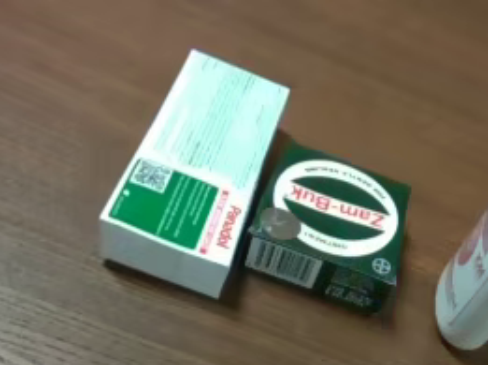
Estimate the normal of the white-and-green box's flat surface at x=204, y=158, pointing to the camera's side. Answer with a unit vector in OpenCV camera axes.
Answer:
x=0.20, y=-0.70, z=-0.68
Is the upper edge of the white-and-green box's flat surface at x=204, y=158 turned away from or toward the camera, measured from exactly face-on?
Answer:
away from the camera
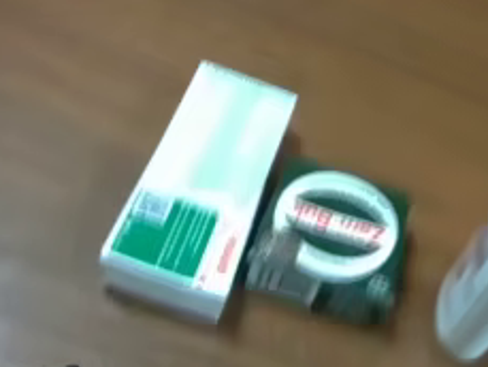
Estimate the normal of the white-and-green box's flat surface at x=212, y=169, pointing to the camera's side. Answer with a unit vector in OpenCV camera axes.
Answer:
x=0.15, y=-0.60, z=-0.78
